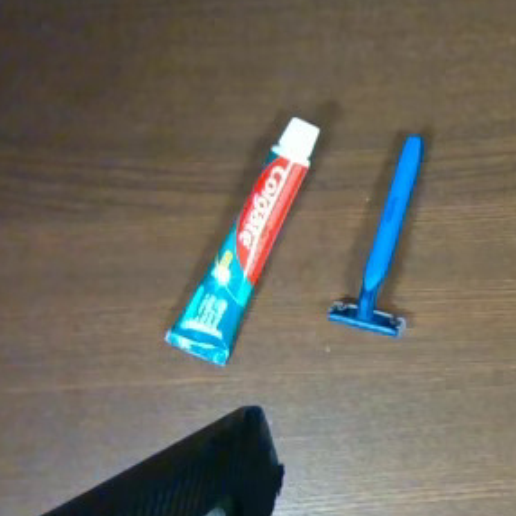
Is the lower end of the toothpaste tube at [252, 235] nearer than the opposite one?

Nope

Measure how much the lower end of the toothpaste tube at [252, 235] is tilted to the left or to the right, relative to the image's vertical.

26 deg left

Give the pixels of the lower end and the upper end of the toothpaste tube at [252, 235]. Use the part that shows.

[193, 356] and [308, 123]

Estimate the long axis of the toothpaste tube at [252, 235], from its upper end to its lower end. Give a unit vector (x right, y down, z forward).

[-0.39, 0.90, 0.19]

